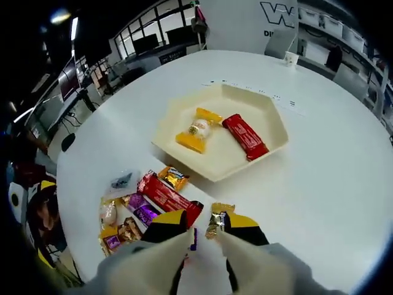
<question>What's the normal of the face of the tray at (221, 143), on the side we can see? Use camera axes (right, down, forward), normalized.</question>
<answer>[-0.17, -0.60, -0.78]</answer>
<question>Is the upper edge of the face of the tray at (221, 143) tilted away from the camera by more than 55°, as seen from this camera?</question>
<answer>no</answer>
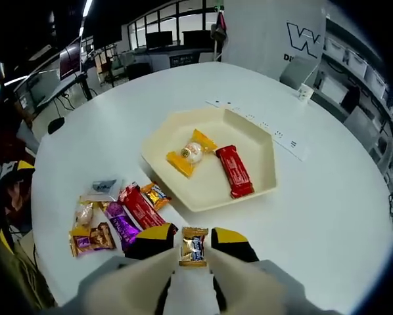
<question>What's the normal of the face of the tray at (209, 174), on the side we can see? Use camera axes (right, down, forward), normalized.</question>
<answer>[0.02, -0.63, -0.78]</answer>
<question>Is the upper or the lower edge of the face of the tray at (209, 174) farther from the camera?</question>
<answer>the upper edge</answer>
